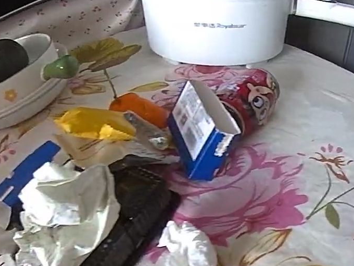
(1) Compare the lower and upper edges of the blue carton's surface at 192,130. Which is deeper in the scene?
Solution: the upper edge
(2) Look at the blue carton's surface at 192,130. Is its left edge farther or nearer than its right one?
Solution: farther
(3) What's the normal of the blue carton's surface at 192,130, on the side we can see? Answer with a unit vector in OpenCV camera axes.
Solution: [-0.89, -0.17, -0.43]
